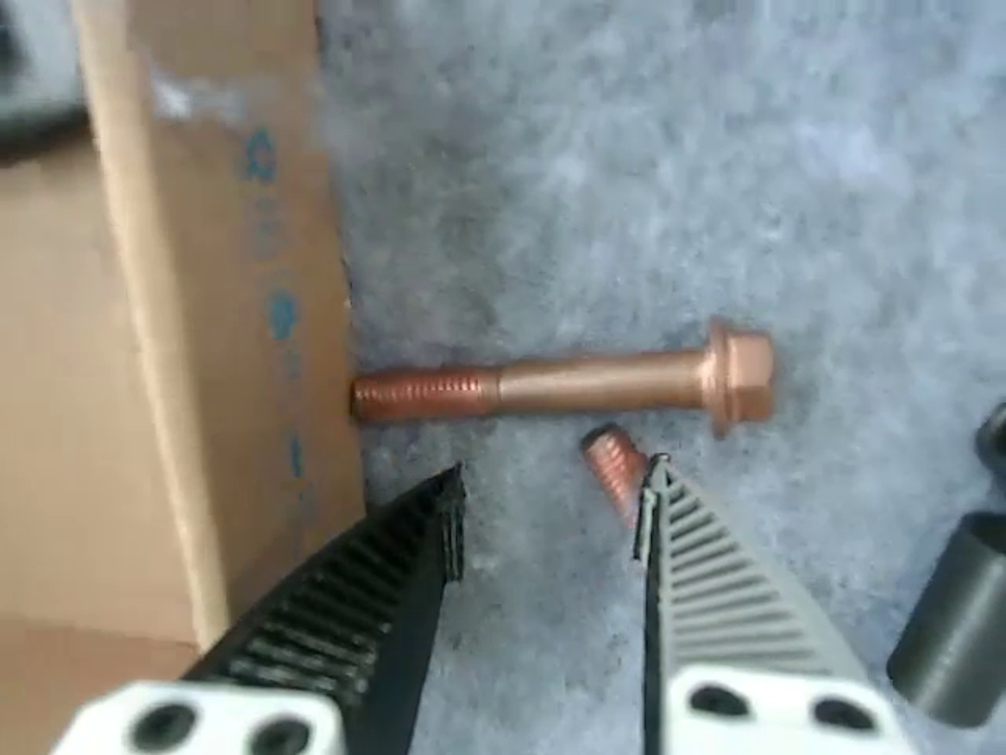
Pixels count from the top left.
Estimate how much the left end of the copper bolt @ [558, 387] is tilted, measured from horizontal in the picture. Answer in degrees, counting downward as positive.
4

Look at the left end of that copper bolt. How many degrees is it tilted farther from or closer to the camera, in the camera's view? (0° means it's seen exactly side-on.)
farther from the camera by 15 degrees

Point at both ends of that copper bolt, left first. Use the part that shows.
[350, 402] and [776, 372]

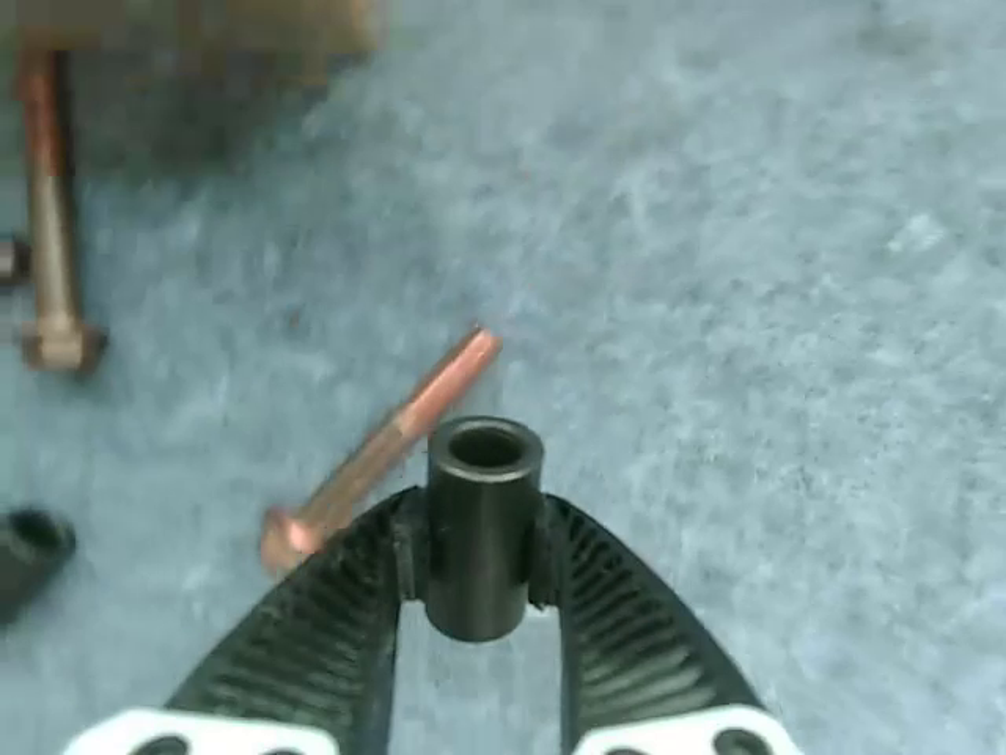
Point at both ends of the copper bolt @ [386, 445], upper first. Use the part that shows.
[495, 334] and [265, 568]

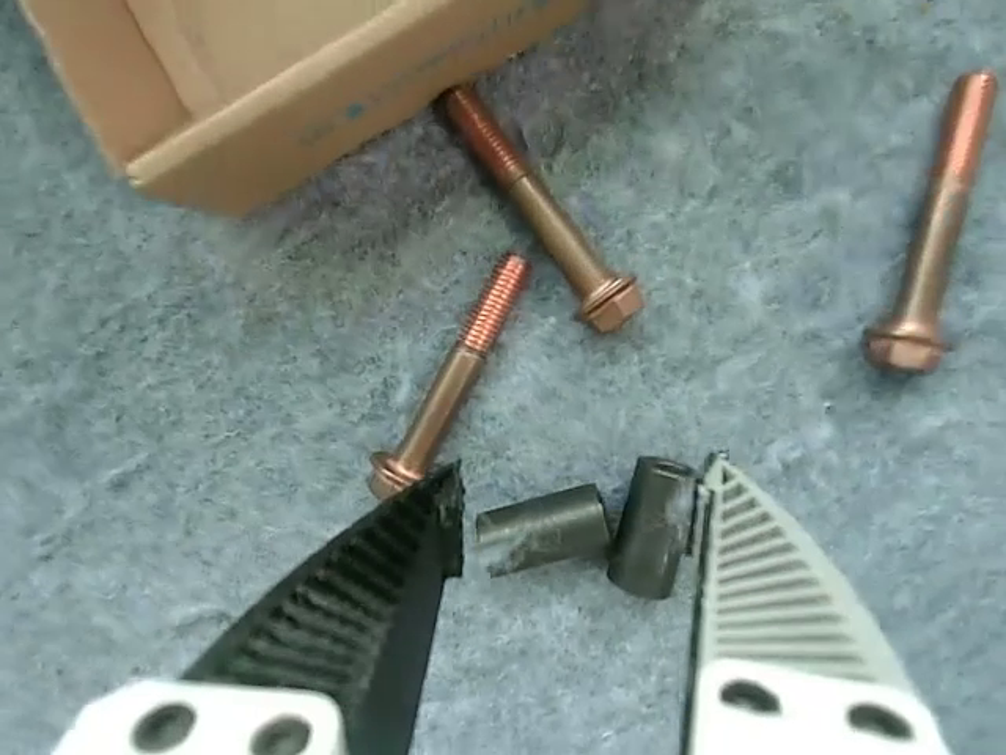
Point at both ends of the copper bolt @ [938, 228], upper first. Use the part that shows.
[977, 70] and [900, 371]

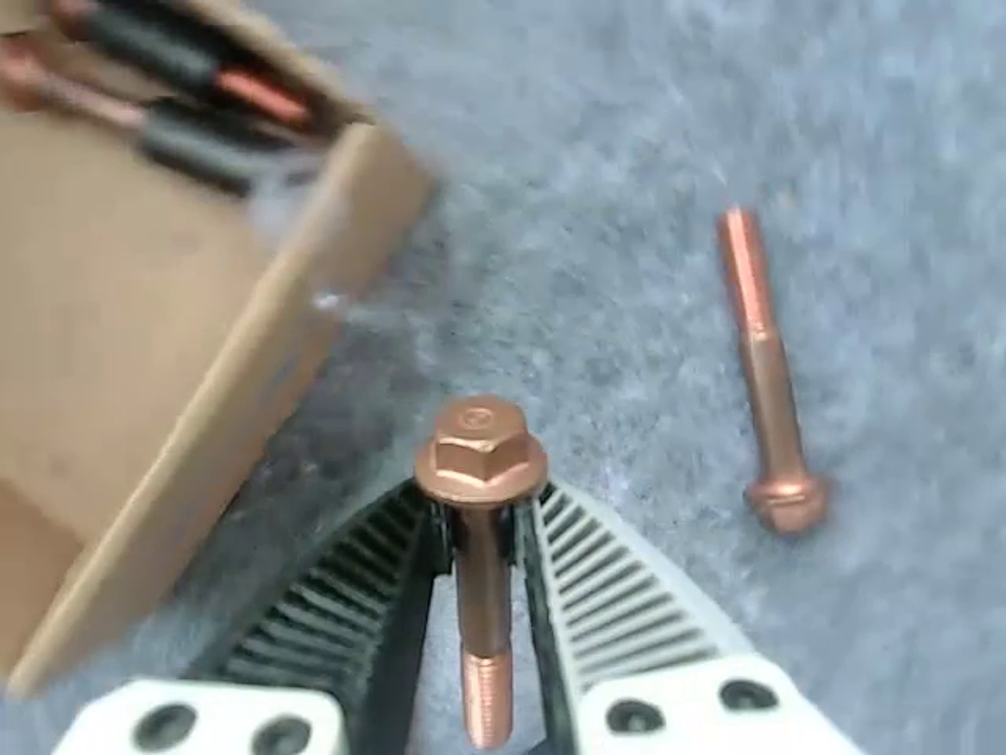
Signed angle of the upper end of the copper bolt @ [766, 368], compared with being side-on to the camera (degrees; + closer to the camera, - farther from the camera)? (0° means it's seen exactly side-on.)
5

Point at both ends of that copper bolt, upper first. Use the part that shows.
[737, 207] and [796, 532]

